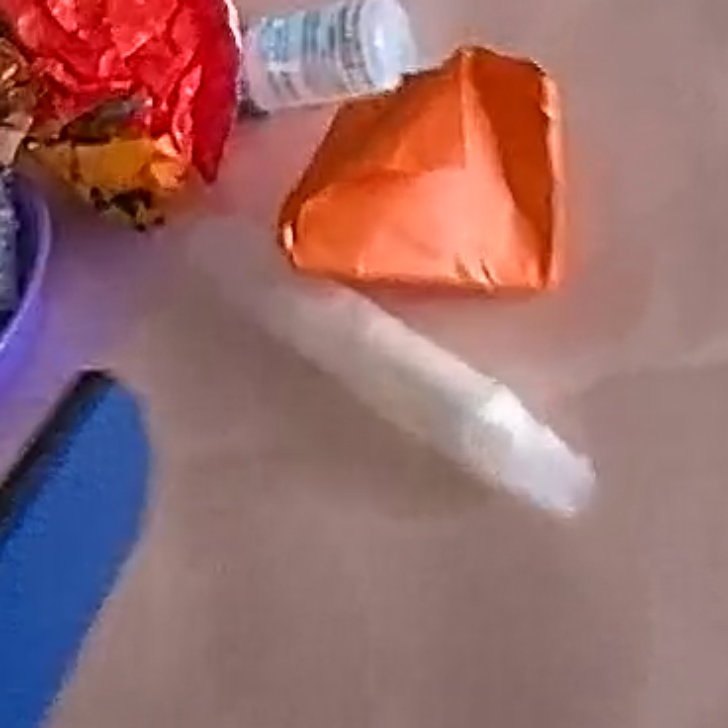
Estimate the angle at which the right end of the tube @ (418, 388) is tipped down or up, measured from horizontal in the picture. down by 33°
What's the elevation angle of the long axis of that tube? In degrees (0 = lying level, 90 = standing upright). 2°
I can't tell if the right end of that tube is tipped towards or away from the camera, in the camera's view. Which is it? towards
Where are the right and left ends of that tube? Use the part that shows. (593, 499) and (247, 271)
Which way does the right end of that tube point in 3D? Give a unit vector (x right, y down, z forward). (0.62, 0.42, -0.66)
